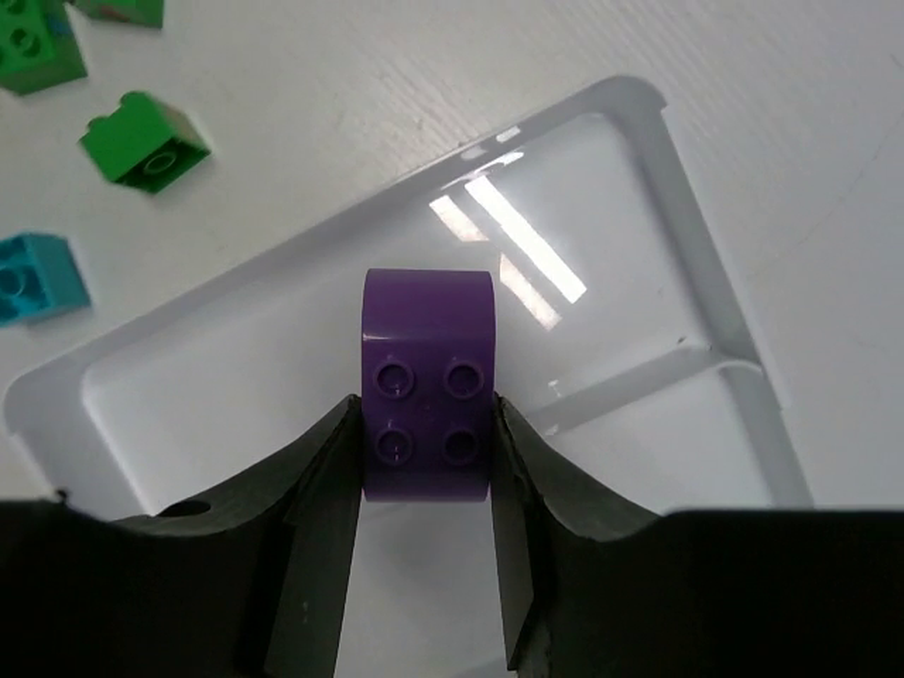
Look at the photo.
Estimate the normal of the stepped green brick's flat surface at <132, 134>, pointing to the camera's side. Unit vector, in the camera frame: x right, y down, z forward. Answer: (-0.02, 0.12, -0.99)
